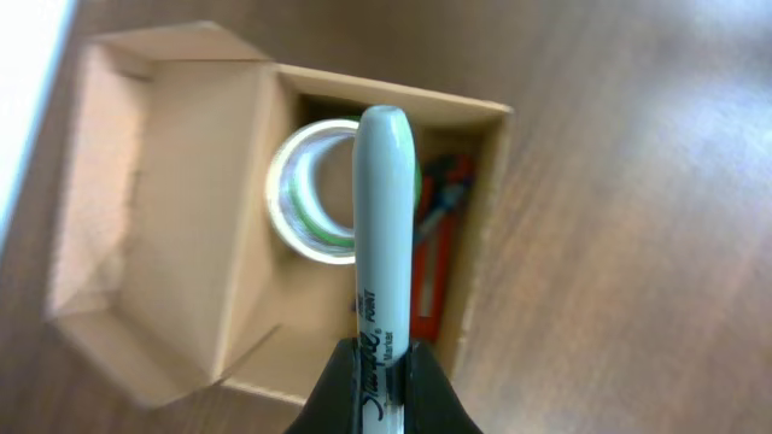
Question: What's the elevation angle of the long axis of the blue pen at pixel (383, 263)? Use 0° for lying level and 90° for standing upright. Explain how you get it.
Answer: Ends: upper (385, 106); lower (381, 433)
Axis, lower to upper (right, down, forward): [0.01, -0.95, -0.30]
Up: [-0.07, 0.07, -1.00]
Result: 14°.

